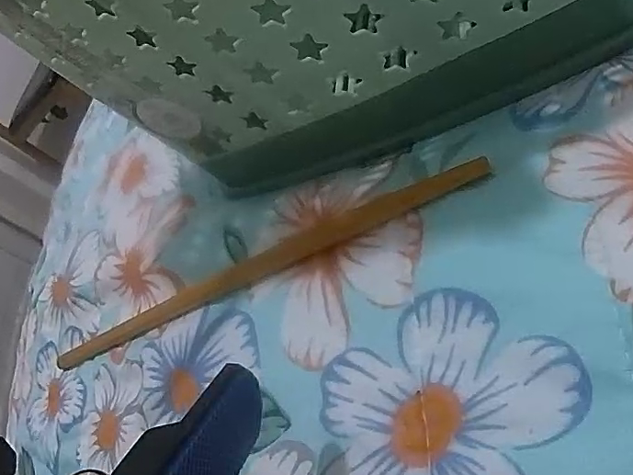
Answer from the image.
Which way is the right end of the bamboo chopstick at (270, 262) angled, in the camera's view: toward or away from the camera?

toward the camera

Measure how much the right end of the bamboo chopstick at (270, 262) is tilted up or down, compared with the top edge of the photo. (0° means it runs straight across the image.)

up by 25°

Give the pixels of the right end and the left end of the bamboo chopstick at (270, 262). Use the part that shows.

(489, 162) and (57, 365)

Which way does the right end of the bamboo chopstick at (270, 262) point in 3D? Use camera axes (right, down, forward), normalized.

(0.77, -0.35, -0.53)

